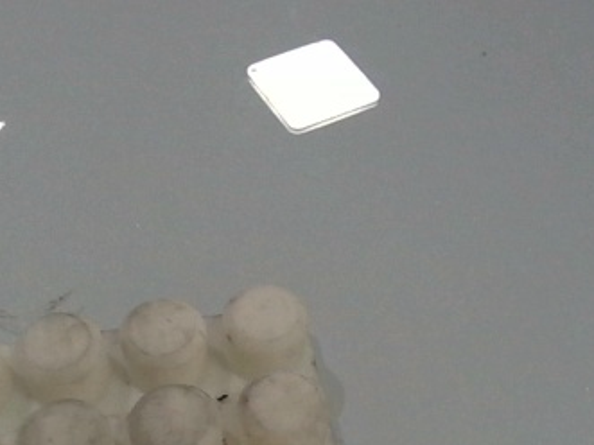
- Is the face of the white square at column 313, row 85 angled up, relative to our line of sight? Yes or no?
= Yes
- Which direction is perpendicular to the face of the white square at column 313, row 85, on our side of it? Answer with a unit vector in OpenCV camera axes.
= (0.04, -0.73, -0.69)
